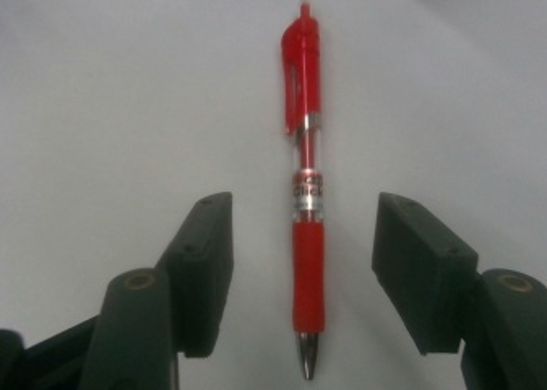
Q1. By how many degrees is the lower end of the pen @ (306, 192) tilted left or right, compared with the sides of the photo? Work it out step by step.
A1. Ends: lower (312, 379); upper (298, 4)
Result: 2 degrees right

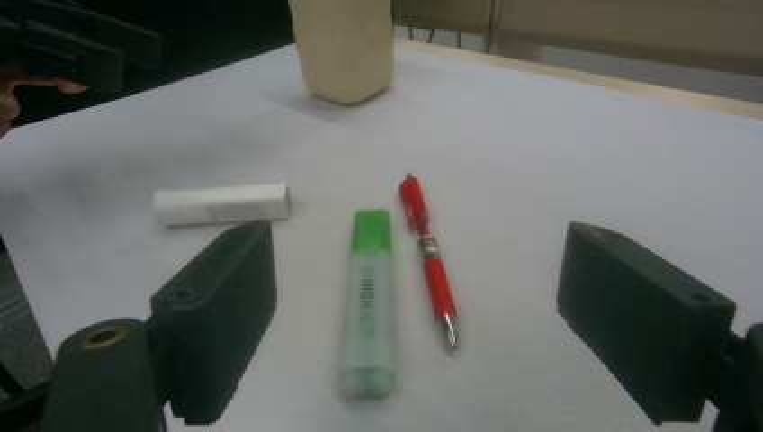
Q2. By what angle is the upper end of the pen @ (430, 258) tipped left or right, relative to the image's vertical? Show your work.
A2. Ends: upper (405, 174); lower (457, 347)
Result: 17 degrees left

